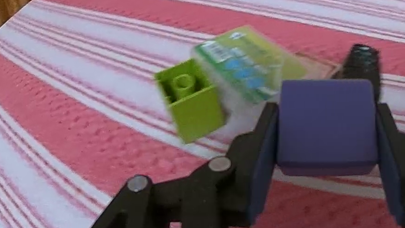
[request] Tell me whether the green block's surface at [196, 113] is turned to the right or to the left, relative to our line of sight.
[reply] To the right
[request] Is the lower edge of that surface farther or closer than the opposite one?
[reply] Farther
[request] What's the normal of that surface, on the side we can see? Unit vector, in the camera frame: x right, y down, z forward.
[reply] [0.40, 0.65, -0.65]
